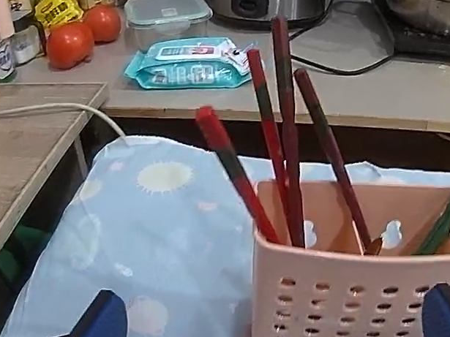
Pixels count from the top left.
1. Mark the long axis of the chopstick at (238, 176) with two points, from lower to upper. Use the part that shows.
(275, 245) and (201, 107)
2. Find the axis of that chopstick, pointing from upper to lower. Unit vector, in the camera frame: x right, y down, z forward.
[0.35, 0.62, 0.71]
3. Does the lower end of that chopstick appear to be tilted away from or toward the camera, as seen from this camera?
away
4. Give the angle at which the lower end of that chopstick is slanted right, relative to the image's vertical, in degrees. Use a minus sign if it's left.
28
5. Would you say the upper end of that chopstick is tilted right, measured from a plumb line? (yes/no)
no
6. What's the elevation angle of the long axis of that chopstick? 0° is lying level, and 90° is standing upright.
68°
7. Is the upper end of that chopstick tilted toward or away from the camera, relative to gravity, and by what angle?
12° toward
